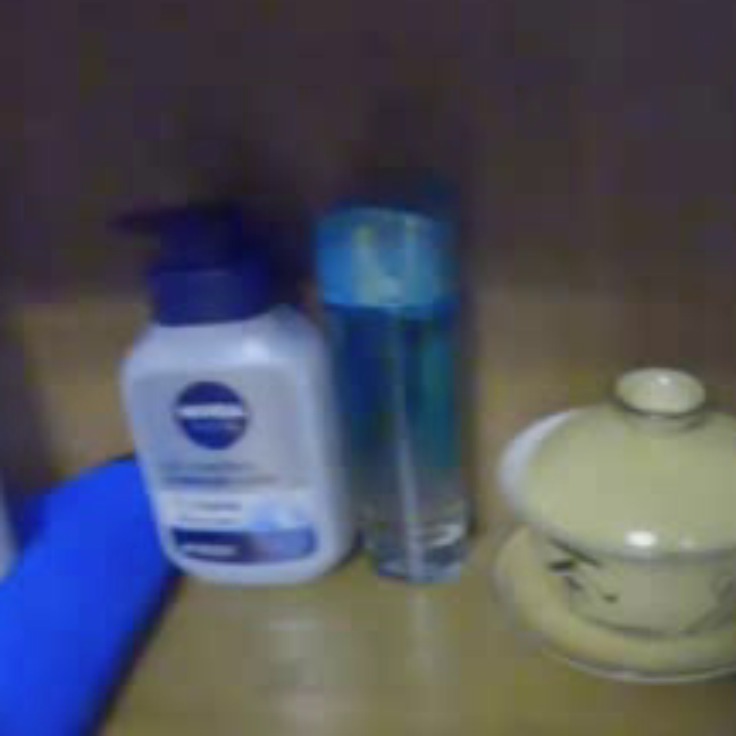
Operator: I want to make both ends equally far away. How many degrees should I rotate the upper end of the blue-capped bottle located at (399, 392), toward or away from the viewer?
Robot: Turn it away from the viewer by 31 degrees
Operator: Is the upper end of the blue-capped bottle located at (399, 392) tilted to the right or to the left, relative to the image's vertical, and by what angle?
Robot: Left by 5 degrees
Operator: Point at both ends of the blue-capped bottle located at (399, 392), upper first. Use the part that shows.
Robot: (383, 203) and (418, 582)
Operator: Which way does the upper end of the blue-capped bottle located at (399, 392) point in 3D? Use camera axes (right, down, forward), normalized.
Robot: [-0.09, -0.88, -0.47]
